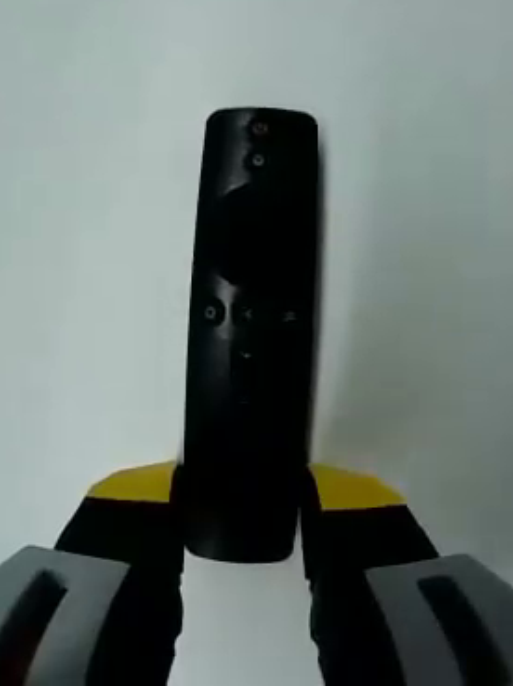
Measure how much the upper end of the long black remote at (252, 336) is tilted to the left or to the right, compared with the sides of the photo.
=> 4 degrees right.
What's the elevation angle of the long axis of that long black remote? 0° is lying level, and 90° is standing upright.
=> 2 degrees.
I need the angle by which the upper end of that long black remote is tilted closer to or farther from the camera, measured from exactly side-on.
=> 3 degrees closer.
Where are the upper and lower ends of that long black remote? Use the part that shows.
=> (265, 109) and (237, 561)
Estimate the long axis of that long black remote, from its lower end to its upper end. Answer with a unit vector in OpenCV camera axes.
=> (0.06, -1.00, -0.05)
